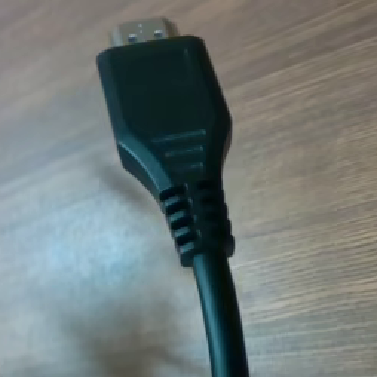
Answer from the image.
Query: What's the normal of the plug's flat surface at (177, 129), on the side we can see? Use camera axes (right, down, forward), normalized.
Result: [-0.05, -0.47, -0.88]
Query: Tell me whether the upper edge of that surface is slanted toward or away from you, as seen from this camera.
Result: Away from me.
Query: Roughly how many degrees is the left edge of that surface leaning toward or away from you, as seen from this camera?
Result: Away from me by 5 degrees.
